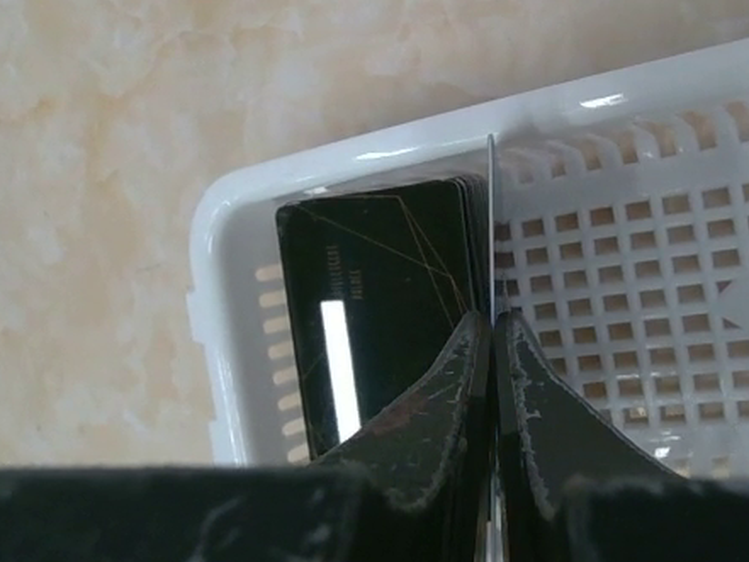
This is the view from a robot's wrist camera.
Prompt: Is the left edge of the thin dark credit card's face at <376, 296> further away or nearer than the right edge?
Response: Further away.

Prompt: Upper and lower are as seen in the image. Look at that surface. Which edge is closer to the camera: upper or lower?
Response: The upper edge.

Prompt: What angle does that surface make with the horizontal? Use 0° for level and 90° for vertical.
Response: 8°.

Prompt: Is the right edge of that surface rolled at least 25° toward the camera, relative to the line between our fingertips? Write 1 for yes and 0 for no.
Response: 0

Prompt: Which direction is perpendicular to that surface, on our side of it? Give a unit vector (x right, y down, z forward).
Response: [-0.44, 0.16, -0.88]

